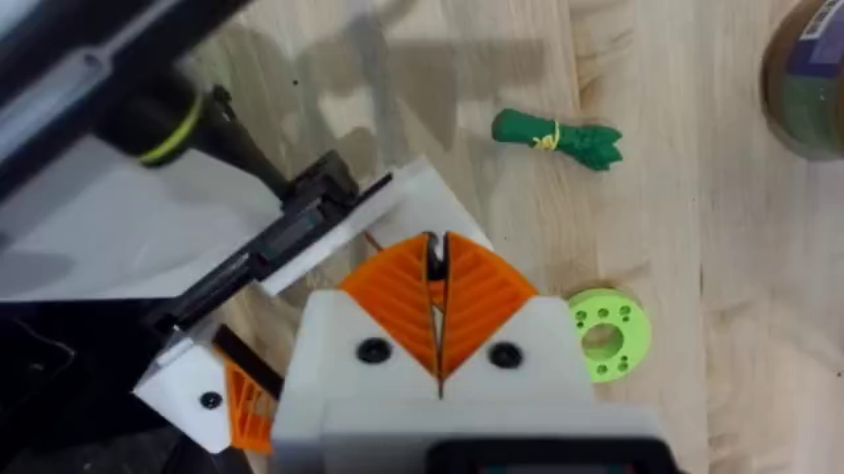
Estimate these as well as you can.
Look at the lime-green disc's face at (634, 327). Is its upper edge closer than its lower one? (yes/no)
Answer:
Yes.
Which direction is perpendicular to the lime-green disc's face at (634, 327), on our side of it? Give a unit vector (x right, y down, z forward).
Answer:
[0.06, 0.33, -0.94]
